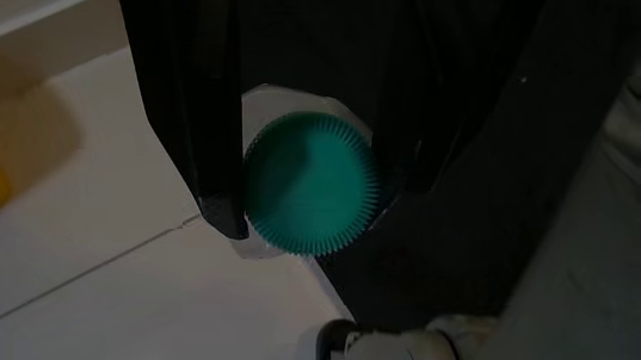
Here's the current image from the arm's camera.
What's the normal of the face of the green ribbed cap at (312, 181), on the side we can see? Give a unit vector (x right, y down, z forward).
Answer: x=0.10, y=0.03, z=-1.00
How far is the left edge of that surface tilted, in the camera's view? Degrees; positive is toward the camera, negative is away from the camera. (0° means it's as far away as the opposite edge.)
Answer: 5
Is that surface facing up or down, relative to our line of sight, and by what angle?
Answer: down by 2°
